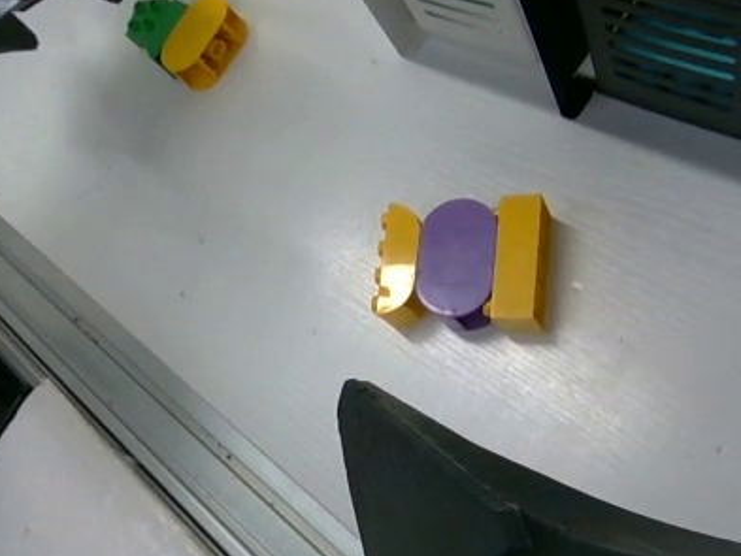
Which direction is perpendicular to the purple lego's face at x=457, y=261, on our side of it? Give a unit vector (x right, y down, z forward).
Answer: (-0.34, -0.30, -0.89)
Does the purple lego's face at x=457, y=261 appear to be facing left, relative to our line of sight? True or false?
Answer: True.
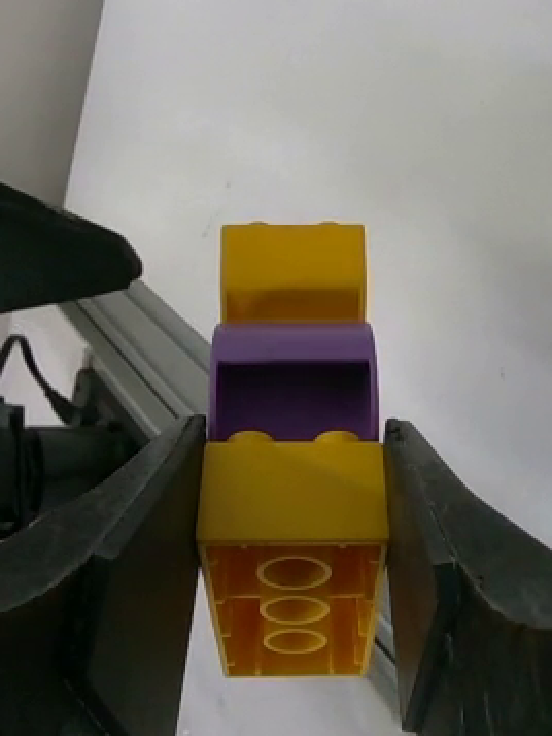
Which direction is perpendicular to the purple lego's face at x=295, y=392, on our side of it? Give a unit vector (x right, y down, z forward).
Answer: (0.00, -0.17, -0.99)
